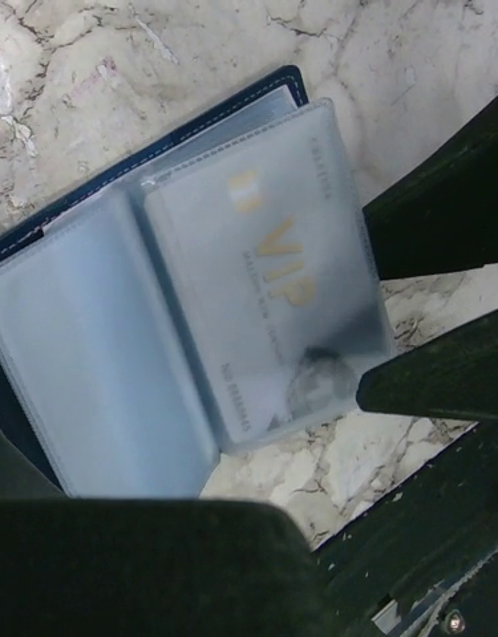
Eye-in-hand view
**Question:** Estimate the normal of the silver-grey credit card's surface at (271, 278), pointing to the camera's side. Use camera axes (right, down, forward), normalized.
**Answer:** x=0.41, y=0.25, z=-0.88

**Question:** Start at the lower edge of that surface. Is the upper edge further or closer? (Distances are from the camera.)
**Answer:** Closer.

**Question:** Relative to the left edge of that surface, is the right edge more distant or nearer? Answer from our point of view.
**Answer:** More distant.

